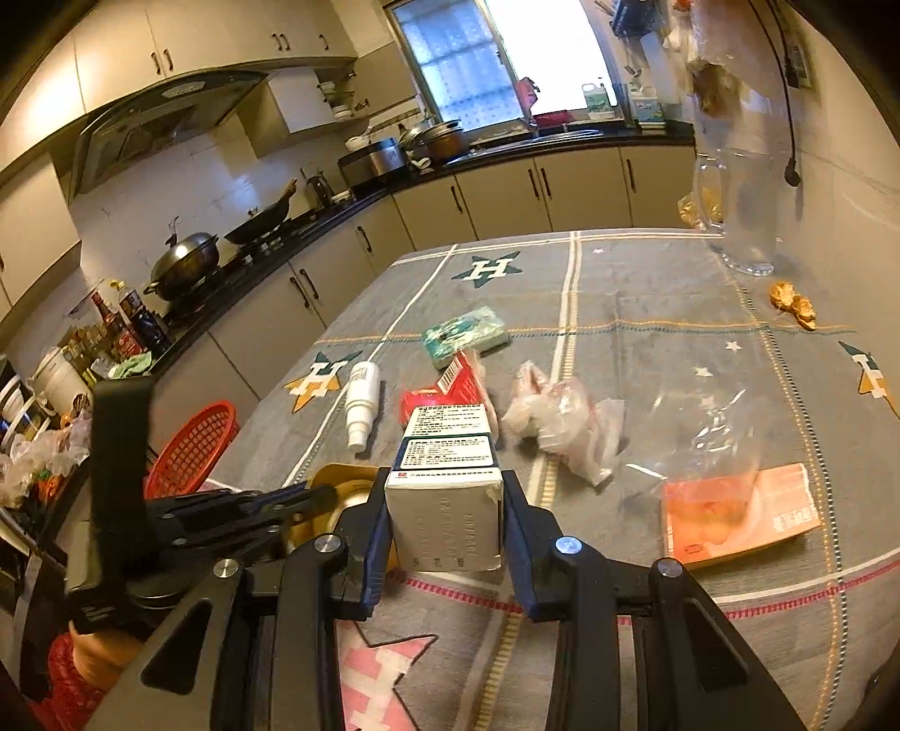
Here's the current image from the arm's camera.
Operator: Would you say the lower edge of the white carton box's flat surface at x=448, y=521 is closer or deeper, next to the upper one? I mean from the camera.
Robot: Deeper.
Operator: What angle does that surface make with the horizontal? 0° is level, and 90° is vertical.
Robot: 61°.
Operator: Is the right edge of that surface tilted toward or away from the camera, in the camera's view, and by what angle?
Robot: 3° toward.
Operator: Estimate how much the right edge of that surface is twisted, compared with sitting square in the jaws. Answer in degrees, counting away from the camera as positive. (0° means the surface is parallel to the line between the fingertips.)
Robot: -3
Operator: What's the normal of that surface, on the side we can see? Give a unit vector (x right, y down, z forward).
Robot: [-0.04, 0.15, -0.99]
